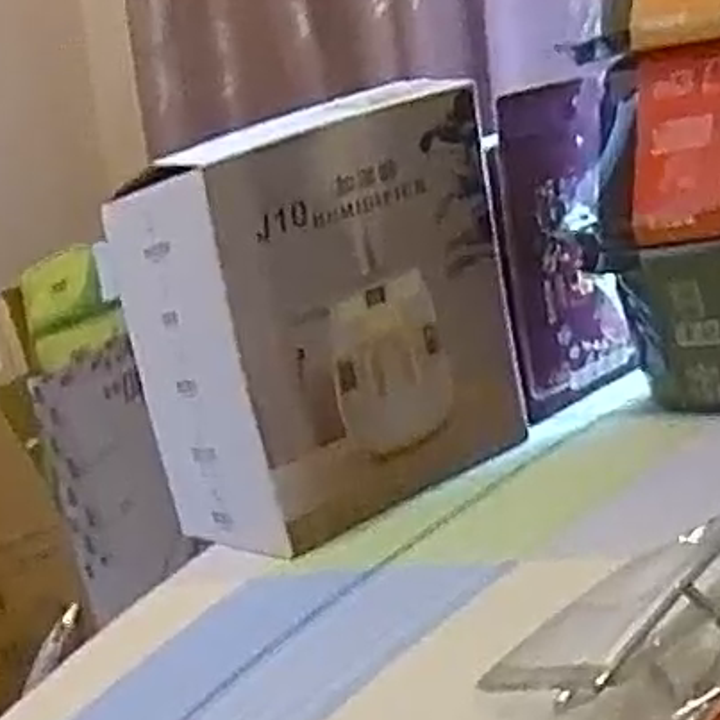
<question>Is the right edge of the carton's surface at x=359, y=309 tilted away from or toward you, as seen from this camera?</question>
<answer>away from me</answer>
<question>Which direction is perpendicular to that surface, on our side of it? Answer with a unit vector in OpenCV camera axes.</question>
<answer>(0.48, 0.02, -0.88)</answer>
